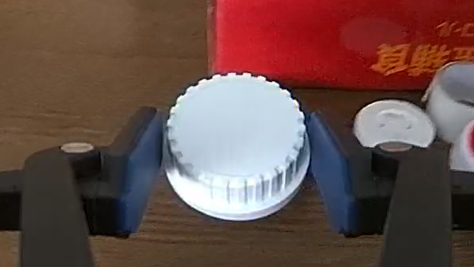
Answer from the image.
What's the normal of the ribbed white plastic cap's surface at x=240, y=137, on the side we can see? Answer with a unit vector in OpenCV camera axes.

(-0.05, -0.62, -0.78)

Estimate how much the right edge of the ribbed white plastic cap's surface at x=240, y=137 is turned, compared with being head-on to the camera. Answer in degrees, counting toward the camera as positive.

4

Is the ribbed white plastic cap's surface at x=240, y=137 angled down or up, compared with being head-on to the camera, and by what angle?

up by 38 degrees

